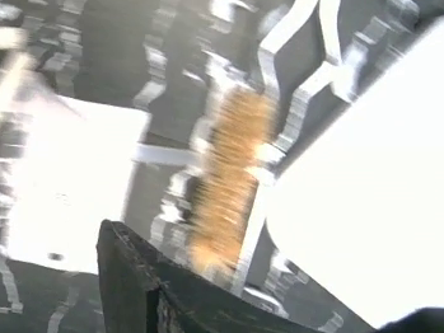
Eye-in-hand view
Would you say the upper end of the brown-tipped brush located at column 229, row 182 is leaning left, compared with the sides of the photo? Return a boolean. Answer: false
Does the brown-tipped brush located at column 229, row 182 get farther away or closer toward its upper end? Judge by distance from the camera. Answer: closer
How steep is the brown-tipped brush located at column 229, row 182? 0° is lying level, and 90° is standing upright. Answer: 5°
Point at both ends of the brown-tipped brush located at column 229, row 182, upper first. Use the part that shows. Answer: column 251, row 89 and column 206, row 275
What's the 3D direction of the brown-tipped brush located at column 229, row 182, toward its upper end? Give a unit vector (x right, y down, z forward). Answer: [0.21, -0.96, -0.16]
